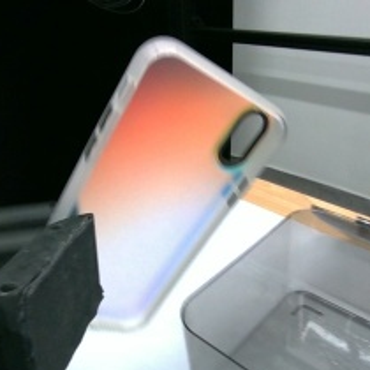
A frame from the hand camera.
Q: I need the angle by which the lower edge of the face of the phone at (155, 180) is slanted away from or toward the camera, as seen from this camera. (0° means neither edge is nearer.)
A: Away by 27°
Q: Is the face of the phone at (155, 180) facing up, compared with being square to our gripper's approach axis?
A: No
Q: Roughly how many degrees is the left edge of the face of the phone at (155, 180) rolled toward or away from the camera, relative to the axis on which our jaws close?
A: Toward by 17°
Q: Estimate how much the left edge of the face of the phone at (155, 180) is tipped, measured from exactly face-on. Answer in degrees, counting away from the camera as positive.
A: -12
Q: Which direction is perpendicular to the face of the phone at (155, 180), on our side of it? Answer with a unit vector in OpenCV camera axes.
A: x=0.25, y=0.46, z=-0.85
